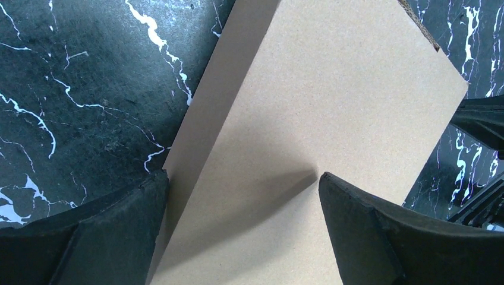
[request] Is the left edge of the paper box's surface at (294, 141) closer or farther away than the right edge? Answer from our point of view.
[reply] closer
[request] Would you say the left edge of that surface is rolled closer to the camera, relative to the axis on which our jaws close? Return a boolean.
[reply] true
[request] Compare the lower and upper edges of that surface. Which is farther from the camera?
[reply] the lower edge
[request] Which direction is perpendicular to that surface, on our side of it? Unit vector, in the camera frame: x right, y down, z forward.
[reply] [0.46, 0.30, -0.84]
